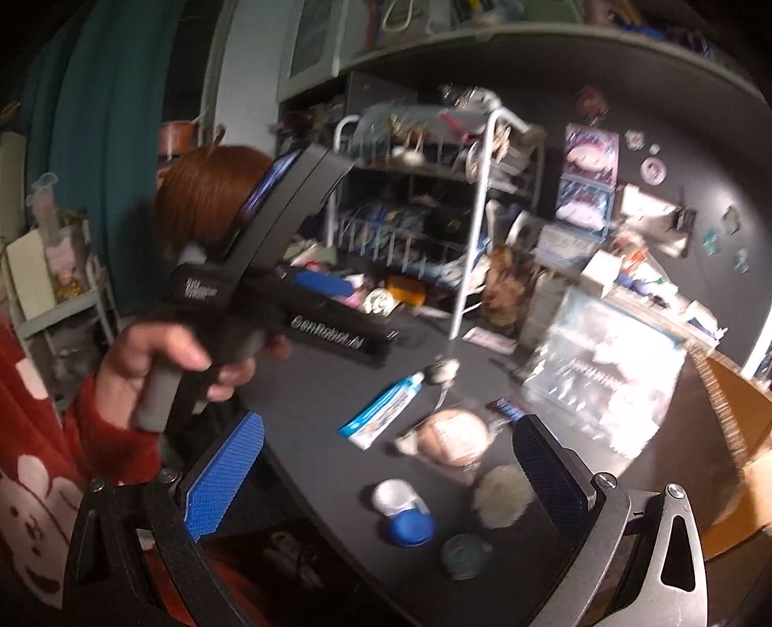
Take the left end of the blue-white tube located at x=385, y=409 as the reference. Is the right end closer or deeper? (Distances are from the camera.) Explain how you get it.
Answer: Ends: right x=422, y=373; left x=348, y=443
Axis, left to right (right, down, forward): (0.63, -0.43, 0.65)
Result: deeper
